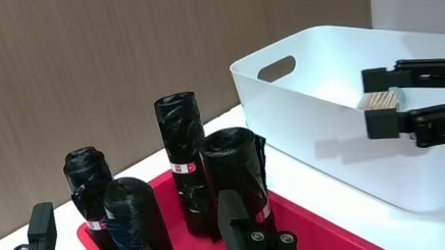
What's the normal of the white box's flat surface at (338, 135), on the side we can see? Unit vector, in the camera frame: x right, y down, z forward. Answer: x=-0.75, y=0.52, z=-0.41
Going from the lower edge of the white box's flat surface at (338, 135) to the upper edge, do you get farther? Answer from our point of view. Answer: No.
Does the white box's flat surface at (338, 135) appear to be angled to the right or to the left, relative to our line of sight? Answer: To the left.
